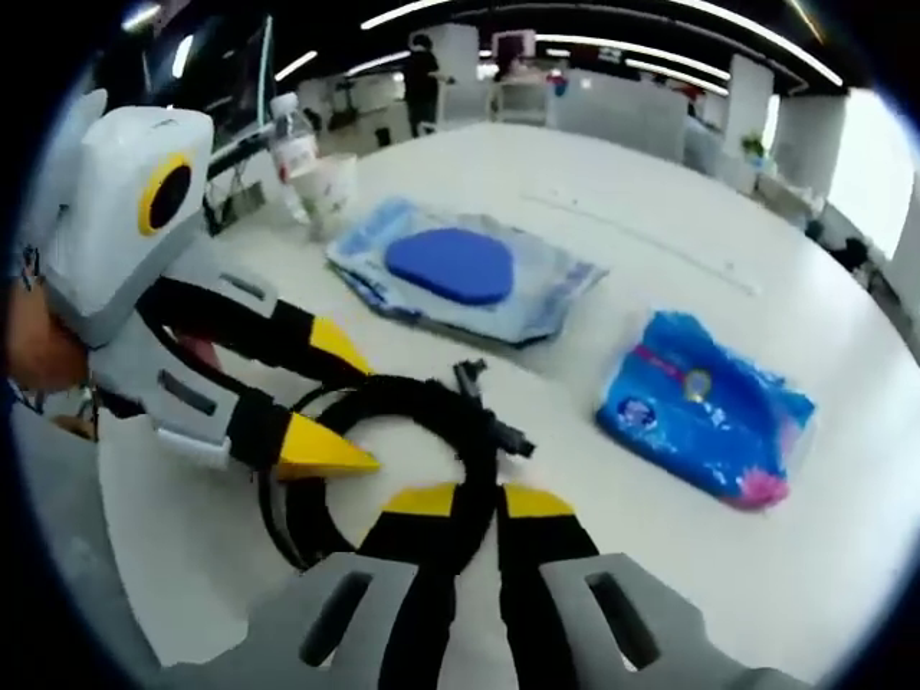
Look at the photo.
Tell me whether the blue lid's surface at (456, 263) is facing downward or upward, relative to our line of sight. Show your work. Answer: Normal (right, down, forward): x=-0.10, y=-0.62, z=-0.78
Result: up
